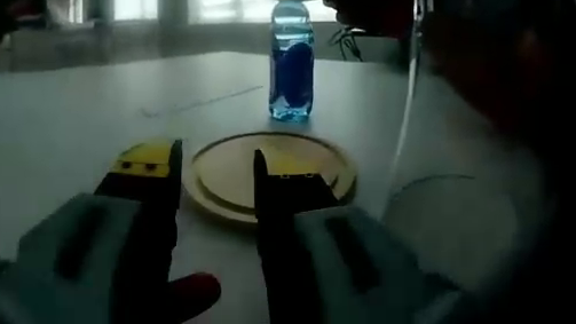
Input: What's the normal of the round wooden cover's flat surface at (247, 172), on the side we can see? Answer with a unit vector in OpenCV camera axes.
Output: x=0.06, y=-0.84, z=-0.54
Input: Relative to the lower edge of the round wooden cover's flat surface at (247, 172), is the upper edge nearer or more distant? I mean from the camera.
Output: More distant.
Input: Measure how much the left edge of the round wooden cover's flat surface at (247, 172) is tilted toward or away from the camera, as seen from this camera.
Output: 1° toward the camera.
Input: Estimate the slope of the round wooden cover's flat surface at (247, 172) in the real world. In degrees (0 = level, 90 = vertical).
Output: 0°.
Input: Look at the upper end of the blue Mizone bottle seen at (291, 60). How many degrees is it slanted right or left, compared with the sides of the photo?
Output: 0°.
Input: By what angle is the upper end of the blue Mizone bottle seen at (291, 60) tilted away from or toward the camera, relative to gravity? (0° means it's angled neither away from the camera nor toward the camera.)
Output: 7° away from the camera.
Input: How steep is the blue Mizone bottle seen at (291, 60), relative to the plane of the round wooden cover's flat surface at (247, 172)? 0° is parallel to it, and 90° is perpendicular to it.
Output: 83°.
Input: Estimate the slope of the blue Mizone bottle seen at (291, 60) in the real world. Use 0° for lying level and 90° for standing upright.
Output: 83°.
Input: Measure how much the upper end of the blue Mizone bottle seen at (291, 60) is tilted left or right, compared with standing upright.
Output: 0°.
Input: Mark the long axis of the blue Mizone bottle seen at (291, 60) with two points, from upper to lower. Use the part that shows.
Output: (290, 0) and (289, 120)
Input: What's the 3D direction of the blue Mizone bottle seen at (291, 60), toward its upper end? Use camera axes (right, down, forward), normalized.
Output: x=0.05, y=-0.90, z=-0.43
